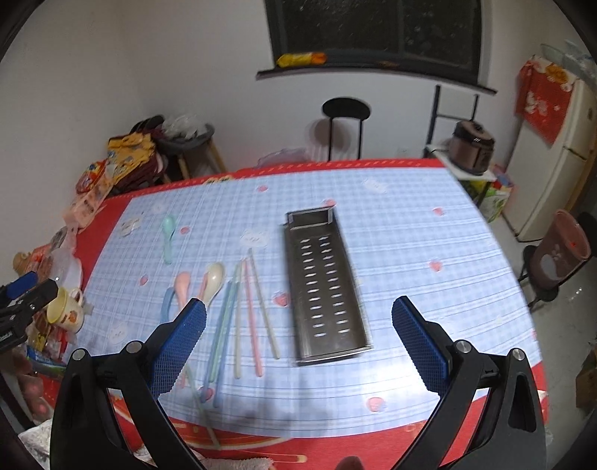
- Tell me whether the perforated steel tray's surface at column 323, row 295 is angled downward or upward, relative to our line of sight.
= Upward
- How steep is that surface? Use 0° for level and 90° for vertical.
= 0°
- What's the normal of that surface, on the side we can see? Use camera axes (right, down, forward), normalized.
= [-0.10, -0.65, -0.75]
